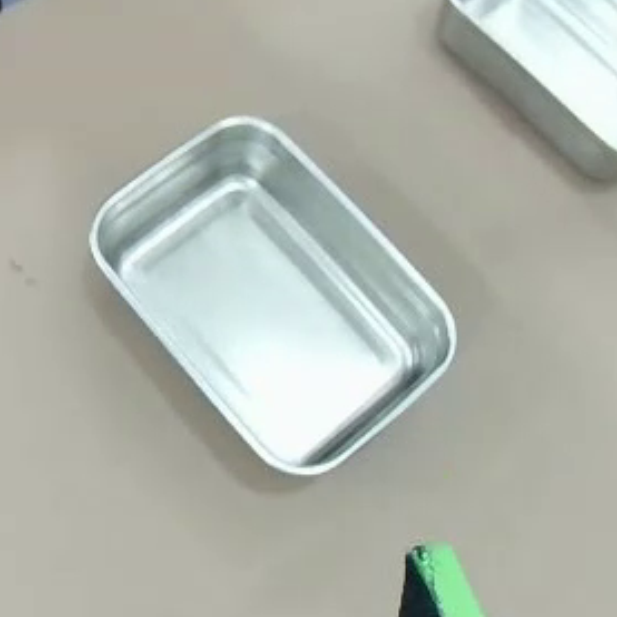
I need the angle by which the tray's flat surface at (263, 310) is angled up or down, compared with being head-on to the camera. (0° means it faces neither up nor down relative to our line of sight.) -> Up by 18°.
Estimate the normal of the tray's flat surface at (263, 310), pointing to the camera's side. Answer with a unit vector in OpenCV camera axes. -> (0.14, -0.31, -0.94)
